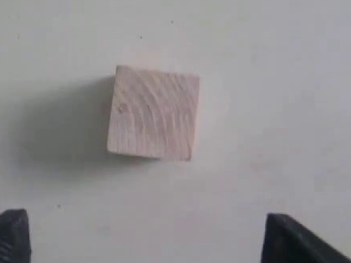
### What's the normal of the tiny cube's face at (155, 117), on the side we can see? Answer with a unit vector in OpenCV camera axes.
(0.13, 0.01, -0.99)

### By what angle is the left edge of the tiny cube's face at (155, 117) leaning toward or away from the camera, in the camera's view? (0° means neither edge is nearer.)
4 degrees toward the camera

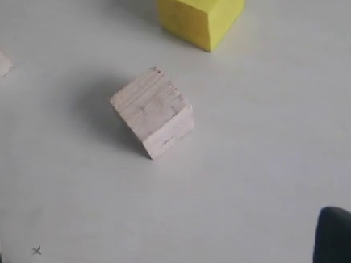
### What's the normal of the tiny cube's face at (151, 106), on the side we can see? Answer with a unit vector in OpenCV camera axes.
(-0.13, -0.37, -0.92)

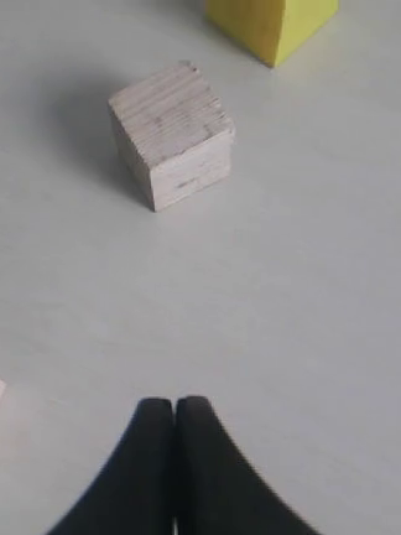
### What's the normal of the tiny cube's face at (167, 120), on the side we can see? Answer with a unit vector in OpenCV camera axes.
(0.00, -0.33, -0.94)

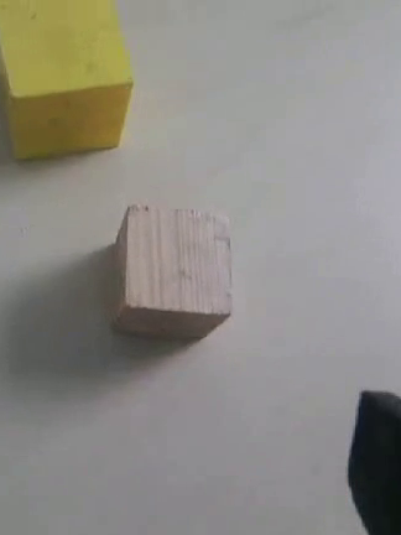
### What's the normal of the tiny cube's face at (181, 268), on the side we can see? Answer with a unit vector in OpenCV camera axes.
(0.25, -0.35, -0.90)

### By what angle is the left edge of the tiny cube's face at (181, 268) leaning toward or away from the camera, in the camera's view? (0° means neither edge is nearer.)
14 degrees toward the camera

